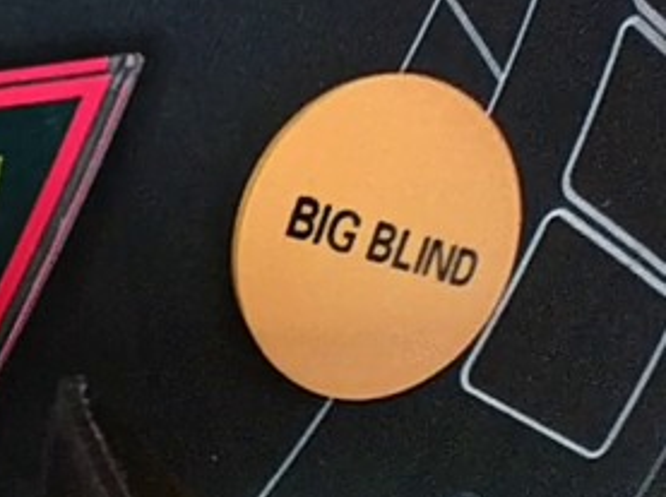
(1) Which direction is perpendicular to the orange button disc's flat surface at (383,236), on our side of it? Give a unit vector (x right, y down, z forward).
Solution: [0.38, 0.22, -0.90]
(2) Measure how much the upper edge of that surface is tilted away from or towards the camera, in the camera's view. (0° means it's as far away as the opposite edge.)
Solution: Towards by 13 deg.
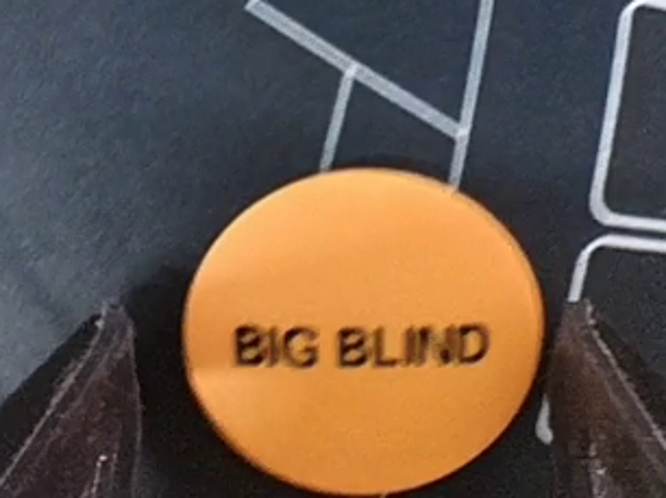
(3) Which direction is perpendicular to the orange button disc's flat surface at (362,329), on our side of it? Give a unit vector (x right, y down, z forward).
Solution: [-0.02, 0.20, -0.98]
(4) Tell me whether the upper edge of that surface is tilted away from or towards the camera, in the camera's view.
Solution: Towards.
